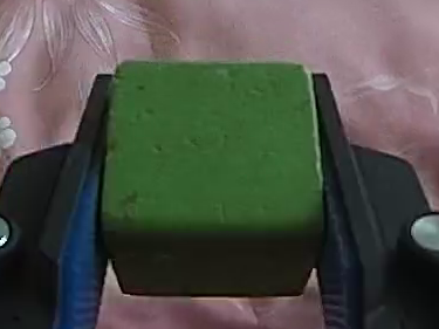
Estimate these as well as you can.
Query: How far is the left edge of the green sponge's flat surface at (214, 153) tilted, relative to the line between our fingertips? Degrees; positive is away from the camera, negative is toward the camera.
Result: 2
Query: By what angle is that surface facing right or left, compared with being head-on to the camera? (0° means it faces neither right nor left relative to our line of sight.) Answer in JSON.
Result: {"direction": "left", "degrees": 2}
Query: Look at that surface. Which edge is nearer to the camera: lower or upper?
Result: lower
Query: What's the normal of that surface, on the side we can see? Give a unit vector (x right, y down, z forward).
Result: [-0.02, -0.45, -0.89]
